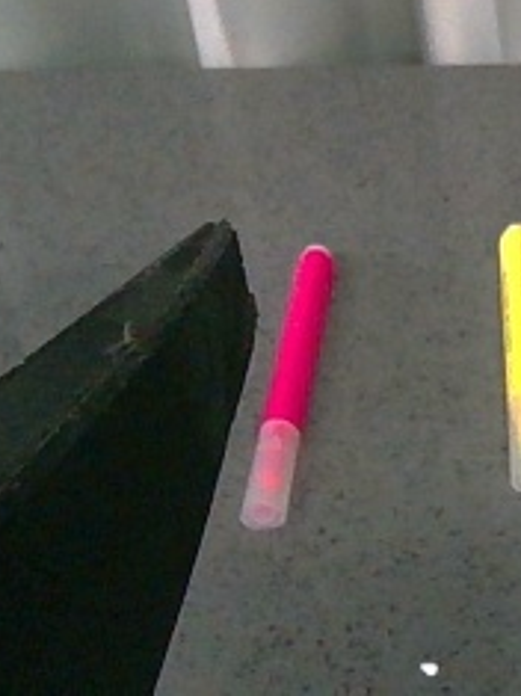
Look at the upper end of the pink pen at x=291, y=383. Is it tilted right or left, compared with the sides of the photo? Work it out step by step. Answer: Ends: upper x=320, y=247; lower x=261, y=529
Result: right
